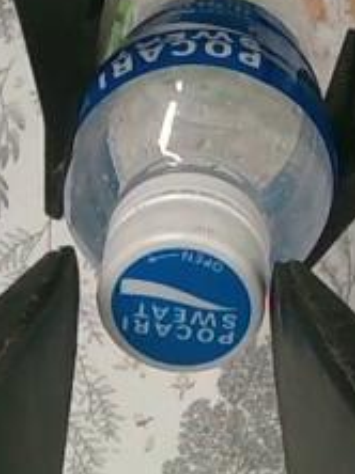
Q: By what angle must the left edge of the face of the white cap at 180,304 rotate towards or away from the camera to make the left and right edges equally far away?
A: turn it 5° towards the camera
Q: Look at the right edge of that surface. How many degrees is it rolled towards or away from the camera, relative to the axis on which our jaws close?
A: 4° towards the camera
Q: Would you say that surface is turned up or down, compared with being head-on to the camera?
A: down
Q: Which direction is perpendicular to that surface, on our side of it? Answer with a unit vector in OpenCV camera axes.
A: [-0.08, 0.48, -0.87]
